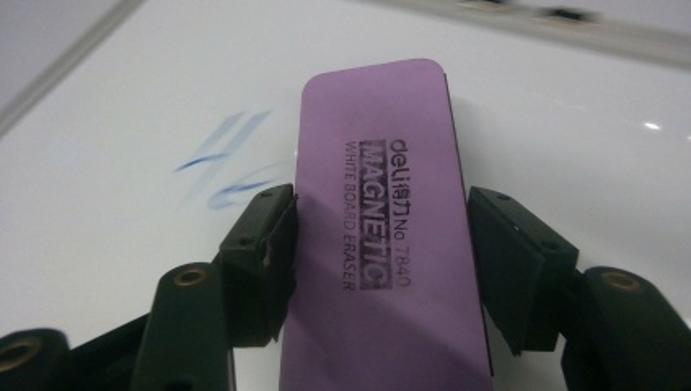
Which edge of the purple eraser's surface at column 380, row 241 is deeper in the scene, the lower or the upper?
upper
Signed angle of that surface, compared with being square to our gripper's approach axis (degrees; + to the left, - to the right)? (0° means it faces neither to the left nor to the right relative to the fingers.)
15
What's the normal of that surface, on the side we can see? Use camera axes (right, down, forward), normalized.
x=-0.19, y=-0.39, z=-0.90
